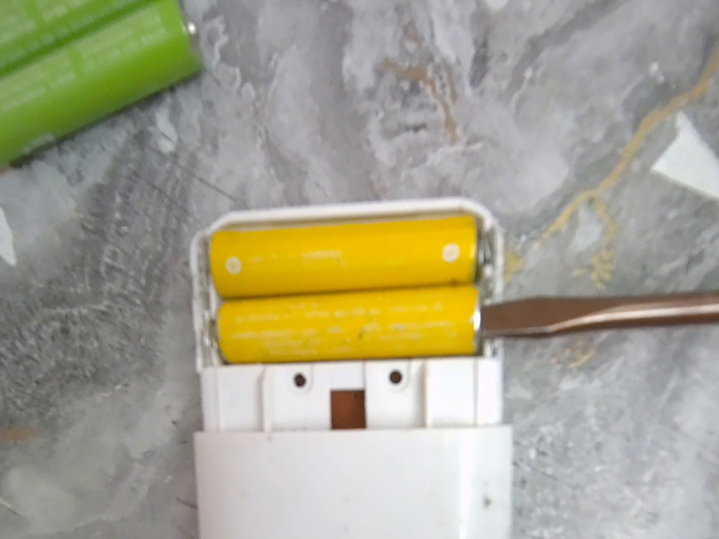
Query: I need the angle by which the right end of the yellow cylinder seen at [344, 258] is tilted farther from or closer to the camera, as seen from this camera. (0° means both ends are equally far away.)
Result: 6 deg closer
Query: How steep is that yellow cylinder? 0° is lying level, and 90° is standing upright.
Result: 2 deg
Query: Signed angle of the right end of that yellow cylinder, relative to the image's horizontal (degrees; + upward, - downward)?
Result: 4
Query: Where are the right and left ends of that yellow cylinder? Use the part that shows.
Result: [478, 248] and [210, 268]
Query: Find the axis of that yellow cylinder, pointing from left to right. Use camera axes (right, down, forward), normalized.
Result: [1.00, -0.06, -0.07]
